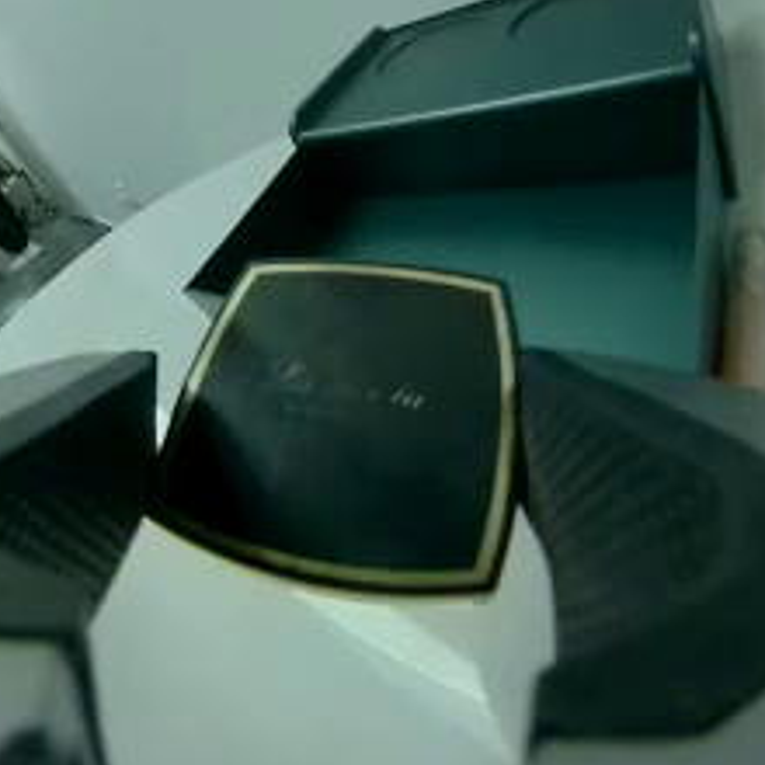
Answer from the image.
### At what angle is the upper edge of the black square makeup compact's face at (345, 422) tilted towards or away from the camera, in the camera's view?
away by 12 degrees

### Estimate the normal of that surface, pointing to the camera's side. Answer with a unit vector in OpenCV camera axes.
x=-0.06, y=-0.28, z=-0.96

